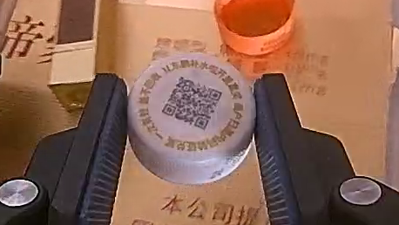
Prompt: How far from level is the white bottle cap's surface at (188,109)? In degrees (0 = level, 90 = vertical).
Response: 12 degrees.

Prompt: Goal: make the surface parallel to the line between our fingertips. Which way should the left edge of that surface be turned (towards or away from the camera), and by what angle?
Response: Turn it 1 degree away from the camera.

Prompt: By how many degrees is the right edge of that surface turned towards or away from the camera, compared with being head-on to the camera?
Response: 1 degree away.

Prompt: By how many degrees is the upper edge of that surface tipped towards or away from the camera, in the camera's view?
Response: 23 degrees away.

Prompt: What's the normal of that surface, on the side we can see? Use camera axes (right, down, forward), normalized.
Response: x=0.03, y=-0.38, z=-0.92

